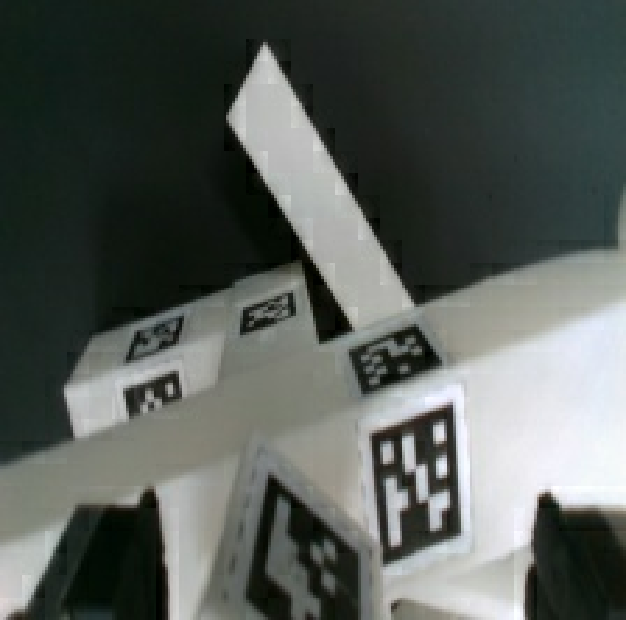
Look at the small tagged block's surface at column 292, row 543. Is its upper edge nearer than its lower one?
No
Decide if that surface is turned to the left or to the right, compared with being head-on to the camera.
Right
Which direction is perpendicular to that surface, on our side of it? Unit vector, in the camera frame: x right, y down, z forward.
[0.44, -0.81, -0.39]
